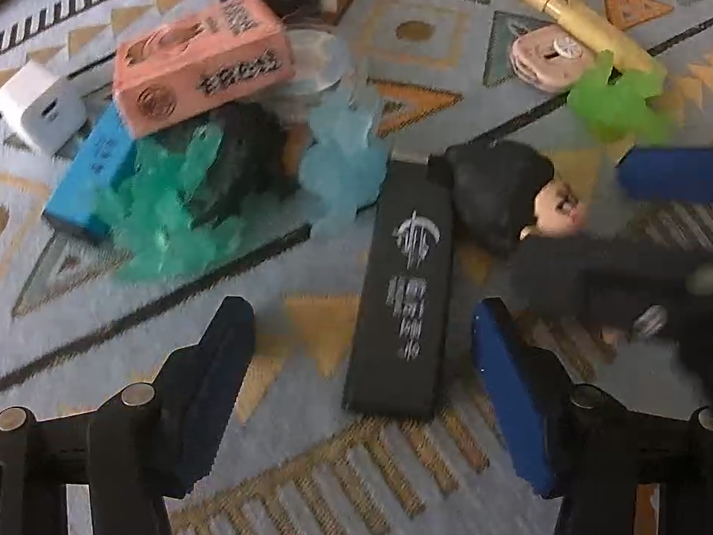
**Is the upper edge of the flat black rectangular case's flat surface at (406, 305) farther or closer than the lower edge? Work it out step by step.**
Normal (right, down, forward): [-0.01, -0.40, -0.92]
Result: Farther

